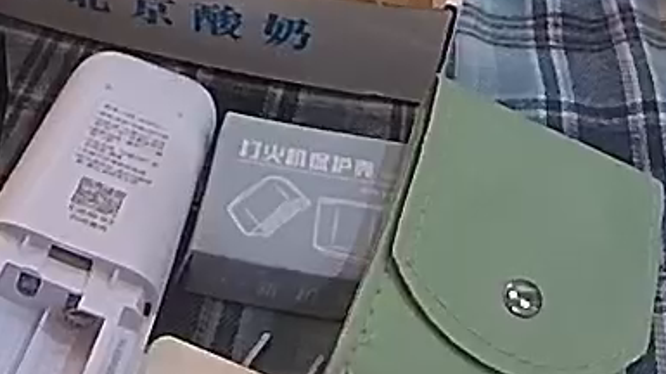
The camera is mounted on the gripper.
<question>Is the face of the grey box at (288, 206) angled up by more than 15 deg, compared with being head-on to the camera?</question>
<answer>yes</answer>
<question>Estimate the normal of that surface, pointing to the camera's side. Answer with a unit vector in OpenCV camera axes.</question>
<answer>(0.17, -0.61, -0.78)</answer>
